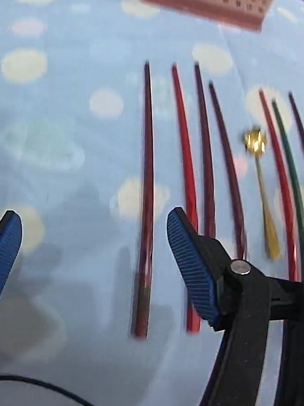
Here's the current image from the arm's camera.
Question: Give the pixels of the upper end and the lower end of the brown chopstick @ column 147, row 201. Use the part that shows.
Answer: column 146, row 62 and column 139, row 338

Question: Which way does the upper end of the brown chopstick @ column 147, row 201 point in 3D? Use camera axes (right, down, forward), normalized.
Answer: x=0.01, y=-0.94, z=0.33

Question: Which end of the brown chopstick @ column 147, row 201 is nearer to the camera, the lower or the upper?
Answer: the lower end

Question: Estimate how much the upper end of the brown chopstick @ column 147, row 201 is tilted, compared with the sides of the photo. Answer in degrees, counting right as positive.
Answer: 1

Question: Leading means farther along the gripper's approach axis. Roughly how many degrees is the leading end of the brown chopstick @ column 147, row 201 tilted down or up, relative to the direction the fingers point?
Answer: up by 43 degrees

